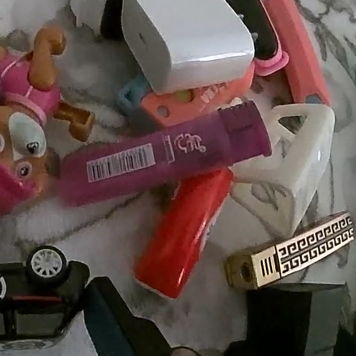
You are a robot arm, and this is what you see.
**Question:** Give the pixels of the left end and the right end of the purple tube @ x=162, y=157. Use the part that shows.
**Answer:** x=57, y=187 and x=265, y=126

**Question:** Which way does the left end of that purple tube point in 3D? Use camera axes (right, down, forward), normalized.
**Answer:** [-0.96, 0.25, 0.13]

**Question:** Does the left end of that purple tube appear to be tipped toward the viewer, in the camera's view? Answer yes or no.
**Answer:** no

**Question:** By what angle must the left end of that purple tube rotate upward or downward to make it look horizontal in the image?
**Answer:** turn it 16° up

